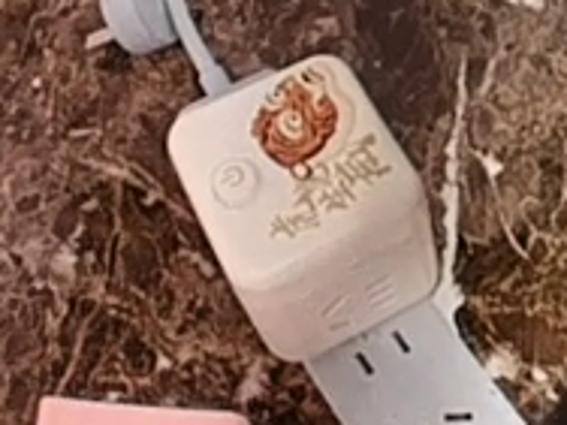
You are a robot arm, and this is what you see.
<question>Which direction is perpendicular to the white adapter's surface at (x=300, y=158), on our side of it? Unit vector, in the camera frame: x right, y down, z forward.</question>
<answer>x=-0.19, y=-0.47, z=-0.86</answer>
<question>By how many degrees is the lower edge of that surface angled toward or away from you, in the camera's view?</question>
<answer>31 degrees toward</answer>
